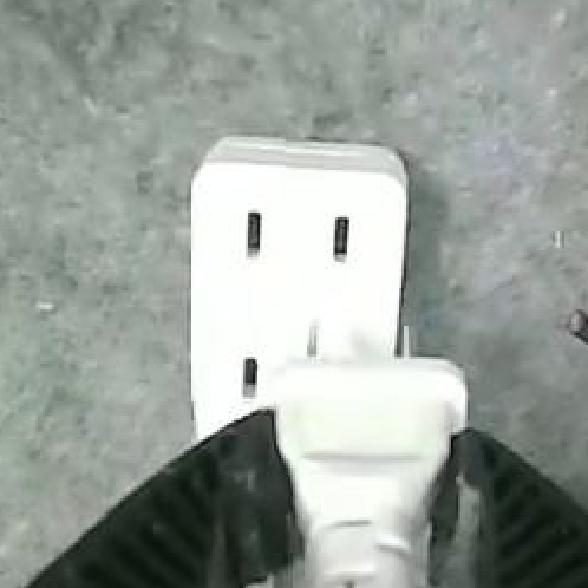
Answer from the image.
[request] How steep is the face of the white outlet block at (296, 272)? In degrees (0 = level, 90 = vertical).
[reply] 3°.
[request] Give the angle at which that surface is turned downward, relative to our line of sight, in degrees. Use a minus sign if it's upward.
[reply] 22
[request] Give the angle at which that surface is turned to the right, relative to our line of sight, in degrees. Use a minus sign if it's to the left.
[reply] -8
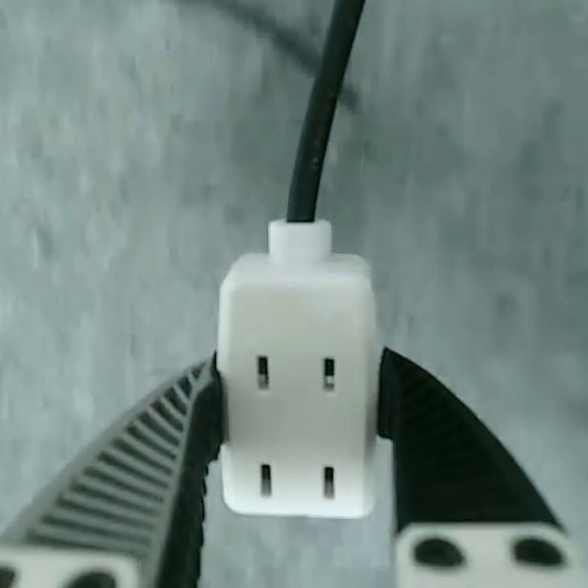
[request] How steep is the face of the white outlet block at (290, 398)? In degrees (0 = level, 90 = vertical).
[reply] 16°.
